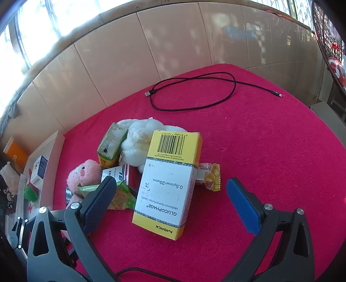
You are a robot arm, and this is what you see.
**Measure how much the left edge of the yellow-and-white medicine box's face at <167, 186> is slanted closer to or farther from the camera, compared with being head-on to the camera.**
Farther by 23°.

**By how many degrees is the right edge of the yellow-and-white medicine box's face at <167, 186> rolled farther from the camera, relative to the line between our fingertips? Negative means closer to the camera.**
-22

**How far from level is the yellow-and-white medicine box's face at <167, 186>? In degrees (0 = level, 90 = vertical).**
20°.

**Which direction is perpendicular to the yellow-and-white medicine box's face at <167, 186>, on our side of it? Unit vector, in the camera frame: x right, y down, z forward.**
x=-0.35, y=-0.32, z=-0.88

